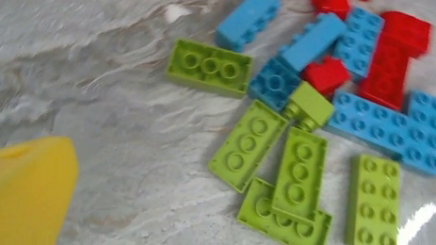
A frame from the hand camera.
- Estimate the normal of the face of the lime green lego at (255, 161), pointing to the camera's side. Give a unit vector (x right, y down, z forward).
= (0.05, -0.19, -0.98)
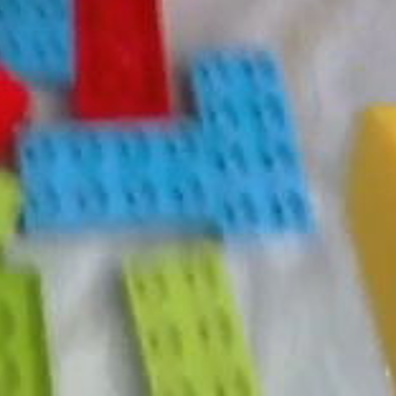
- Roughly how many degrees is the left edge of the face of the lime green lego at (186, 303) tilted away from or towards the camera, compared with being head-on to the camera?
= 10° towards
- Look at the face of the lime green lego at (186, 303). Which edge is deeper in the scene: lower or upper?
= upper
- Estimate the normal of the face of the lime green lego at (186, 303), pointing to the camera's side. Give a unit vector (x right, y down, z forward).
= (0.19, -0.28, -0.94)
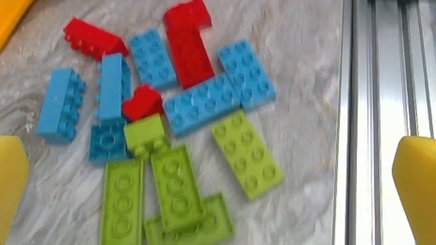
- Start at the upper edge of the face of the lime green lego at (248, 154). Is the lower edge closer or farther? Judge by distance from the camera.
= closer
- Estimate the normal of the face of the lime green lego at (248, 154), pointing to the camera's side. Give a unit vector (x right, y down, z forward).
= (-0.12, -0.36, -0.93)
